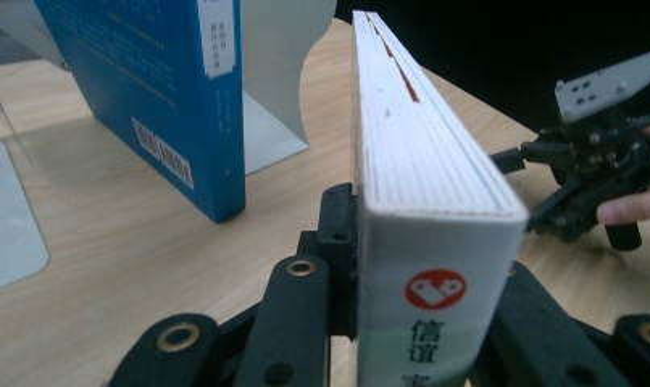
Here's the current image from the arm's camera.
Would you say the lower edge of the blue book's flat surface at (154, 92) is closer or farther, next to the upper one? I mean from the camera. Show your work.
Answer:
Normal (right, down, forward): (-0.62, 0.52, -0.58)
Result: Farther.
